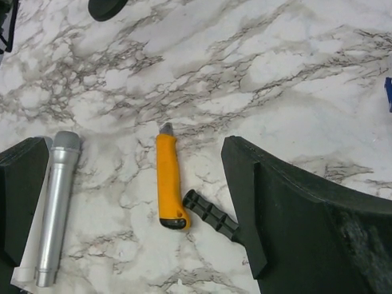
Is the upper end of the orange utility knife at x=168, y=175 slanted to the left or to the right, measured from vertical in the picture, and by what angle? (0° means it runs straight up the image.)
6° left
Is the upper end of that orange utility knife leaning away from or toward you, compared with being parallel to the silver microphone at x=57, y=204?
away
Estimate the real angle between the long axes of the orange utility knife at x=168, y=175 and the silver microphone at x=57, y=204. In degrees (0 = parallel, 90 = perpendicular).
20°
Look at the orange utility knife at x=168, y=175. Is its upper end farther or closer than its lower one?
farther
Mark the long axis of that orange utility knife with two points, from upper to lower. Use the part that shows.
x=163, y=123 and x=173, y=230
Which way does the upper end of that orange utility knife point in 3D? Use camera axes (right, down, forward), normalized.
[-0.13, -0.90, 0.41]
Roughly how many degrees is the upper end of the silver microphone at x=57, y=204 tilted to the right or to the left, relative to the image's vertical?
9° right
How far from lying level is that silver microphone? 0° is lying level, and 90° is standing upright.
5°
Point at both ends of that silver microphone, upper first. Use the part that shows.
x=68, y=131 and x=44, y=287
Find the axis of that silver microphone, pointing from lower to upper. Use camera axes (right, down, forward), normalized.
[0.06, -0.99, 0.14]
